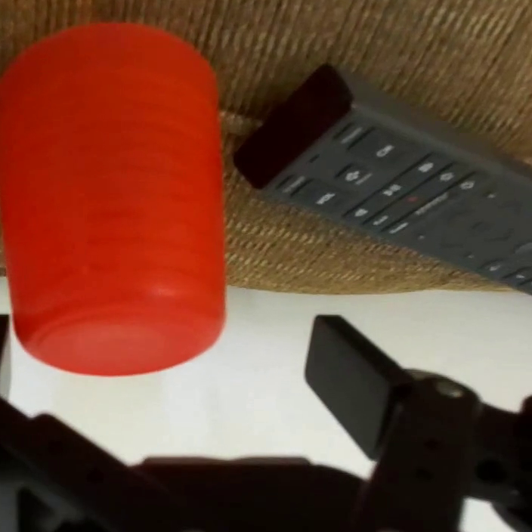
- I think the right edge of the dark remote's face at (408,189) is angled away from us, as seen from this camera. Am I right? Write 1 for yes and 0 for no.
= 1
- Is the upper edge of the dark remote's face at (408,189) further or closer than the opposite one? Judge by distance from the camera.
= closer
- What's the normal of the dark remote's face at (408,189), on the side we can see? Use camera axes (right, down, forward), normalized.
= (0.13, 0.83, -0.54)
